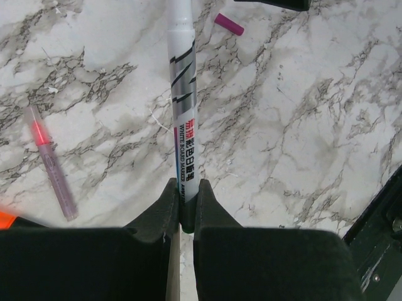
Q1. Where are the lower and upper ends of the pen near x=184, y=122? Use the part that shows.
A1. x=189, y=232 and x=179, y=0

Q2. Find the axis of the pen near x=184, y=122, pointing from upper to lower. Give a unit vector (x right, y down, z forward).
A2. [0.01, 0.87, 0.49]

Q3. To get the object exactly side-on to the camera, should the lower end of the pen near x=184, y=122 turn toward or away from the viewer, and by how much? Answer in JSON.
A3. {"turn": "toward", "degrees": 28}

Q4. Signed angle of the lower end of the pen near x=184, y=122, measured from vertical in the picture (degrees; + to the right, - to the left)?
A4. 2

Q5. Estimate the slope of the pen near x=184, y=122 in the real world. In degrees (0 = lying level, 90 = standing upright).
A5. 31 deg

